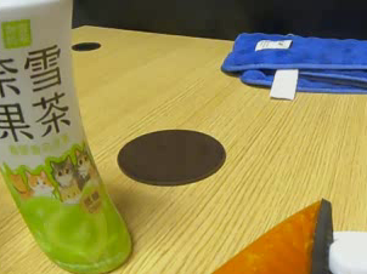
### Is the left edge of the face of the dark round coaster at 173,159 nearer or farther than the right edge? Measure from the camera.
farther

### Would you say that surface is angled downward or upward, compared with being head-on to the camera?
upward

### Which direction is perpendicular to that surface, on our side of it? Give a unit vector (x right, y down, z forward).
[-0.08, -0.87, -0.49]

